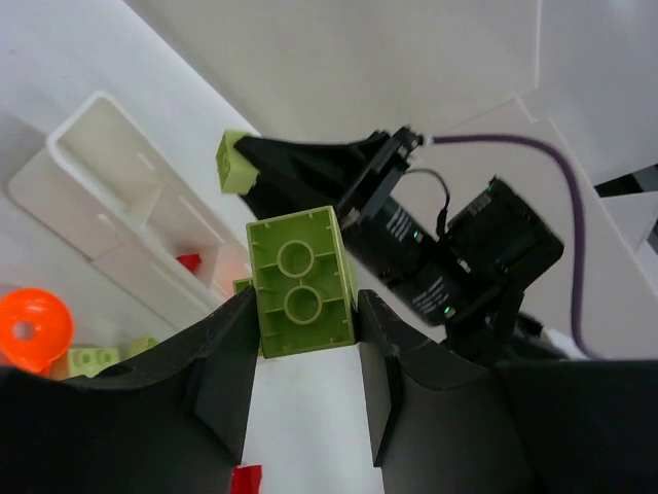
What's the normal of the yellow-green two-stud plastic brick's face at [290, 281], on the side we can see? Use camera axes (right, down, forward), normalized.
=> x=-0.09, y=-0.23, z=-0.97
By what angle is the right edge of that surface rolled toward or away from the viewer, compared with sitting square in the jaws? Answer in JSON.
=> {"direction": "toward", "degrees": 5}
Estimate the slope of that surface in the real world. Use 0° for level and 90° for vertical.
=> 74°
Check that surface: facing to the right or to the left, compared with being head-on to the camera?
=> left
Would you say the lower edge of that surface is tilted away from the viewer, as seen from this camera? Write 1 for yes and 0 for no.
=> 0
